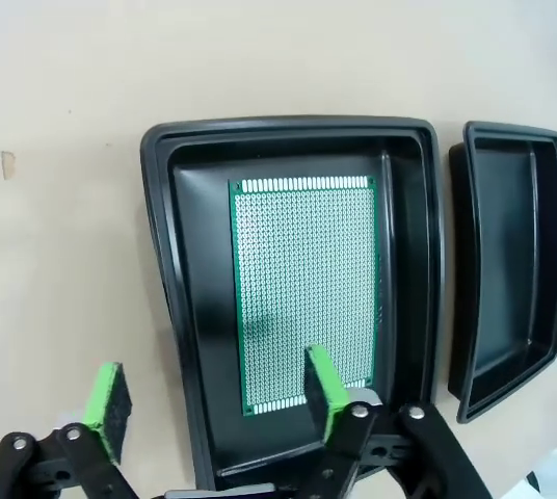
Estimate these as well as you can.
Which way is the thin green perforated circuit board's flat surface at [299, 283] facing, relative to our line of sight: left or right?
Right.
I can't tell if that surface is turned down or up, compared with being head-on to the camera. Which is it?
Down.
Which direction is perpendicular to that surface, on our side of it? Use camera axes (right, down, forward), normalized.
x=0.38, y=0.10, z=-0.92
